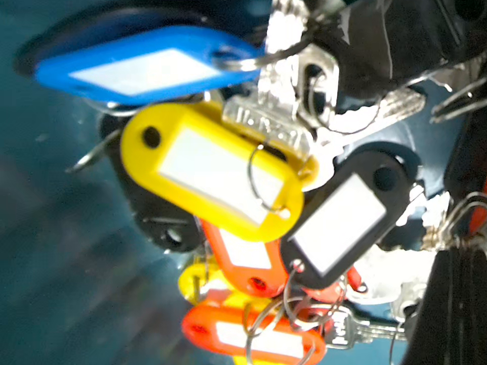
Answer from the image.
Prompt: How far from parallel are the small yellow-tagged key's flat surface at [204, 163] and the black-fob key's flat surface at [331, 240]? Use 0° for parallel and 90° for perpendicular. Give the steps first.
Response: Normal (right, down, forward): x=-0.47, y=0.34, z=-0.82
Other normal: x=-0.52, y=0.52, z=-0.68
Result: 13°

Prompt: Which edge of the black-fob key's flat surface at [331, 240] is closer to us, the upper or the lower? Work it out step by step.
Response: Normal (right, down, forward): x=-0.52, y=0.52, z=-0.68
Result: upper

